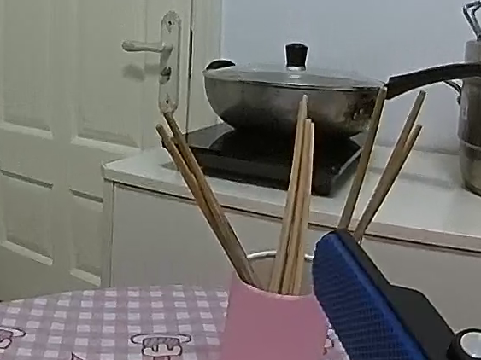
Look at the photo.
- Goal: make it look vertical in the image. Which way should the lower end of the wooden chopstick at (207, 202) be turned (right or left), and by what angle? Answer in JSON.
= {"turn": "left", "degrees": 29}
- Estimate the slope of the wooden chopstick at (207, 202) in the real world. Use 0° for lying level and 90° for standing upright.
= 58°.
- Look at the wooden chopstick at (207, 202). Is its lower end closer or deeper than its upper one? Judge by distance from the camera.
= Deeper.
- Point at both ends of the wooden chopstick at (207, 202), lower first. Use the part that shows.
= (253, 285) and (159, 118)
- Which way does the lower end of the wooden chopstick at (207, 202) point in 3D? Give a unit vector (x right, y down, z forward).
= (0.43, 0.81, 0.40)
